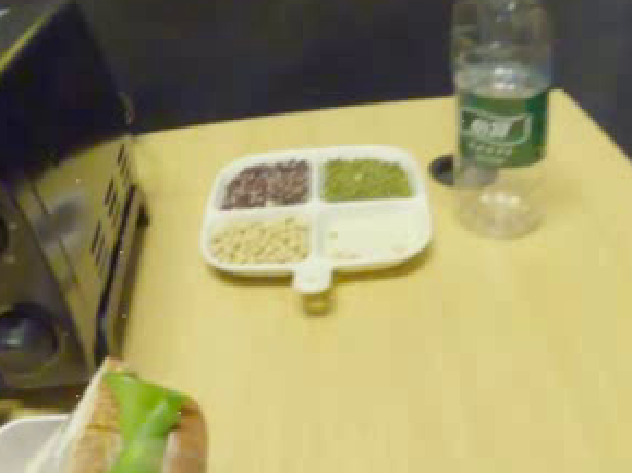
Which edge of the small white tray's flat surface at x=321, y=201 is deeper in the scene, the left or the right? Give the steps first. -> Normal (right, down, forward): [-0.13, -0.77, -0.63]
Result: The left edge
